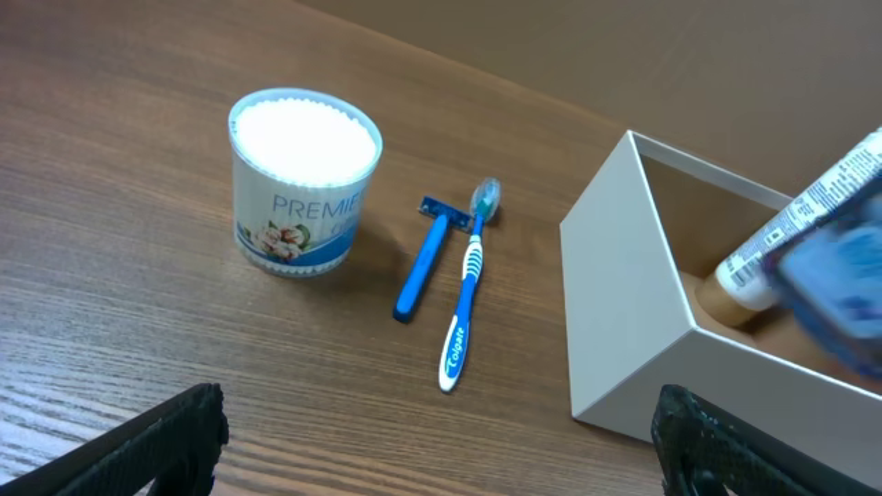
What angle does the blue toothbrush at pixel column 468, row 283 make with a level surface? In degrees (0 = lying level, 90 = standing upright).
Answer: 1 degree.
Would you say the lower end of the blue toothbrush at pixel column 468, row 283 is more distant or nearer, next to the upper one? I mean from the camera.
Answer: Nearer.
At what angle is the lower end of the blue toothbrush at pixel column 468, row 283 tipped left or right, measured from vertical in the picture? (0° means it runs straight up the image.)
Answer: Left by 11 degrees.
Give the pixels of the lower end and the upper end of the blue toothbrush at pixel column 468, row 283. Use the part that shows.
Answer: column 447, row 392 and column 488, row 177
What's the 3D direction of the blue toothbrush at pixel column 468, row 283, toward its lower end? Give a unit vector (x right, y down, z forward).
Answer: x=-0.18, y=0.68, z=-0.71
